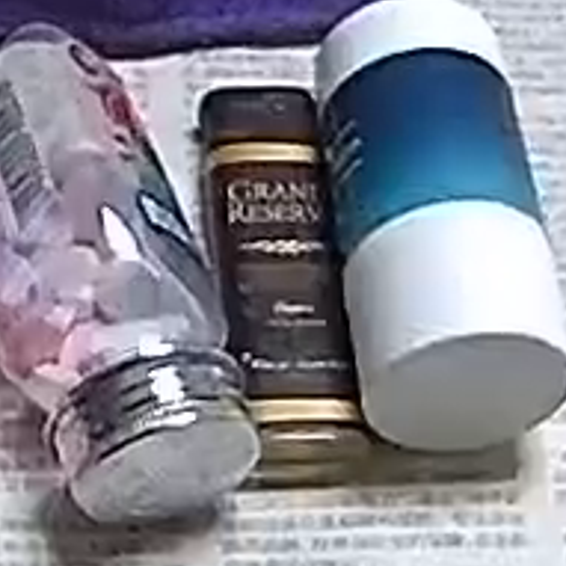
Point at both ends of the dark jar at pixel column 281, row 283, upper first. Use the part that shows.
column 244, row 81 and column 314, row 485
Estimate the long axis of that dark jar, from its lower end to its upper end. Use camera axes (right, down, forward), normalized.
[-0.14, -0.80, 0.58]
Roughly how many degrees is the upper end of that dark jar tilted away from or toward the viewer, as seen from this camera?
away from the viewer by 36 deg
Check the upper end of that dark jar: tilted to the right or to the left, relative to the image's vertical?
to the left
